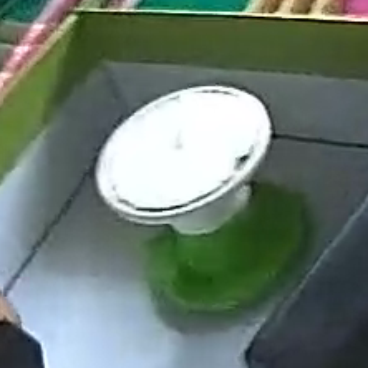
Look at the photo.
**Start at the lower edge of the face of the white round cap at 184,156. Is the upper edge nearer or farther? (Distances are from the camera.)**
Farther

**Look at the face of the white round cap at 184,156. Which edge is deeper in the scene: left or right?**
Left

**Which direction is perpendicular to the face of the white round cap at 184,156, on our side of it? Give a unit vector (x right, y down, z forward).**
(-0.36, -0.66, -0.66)

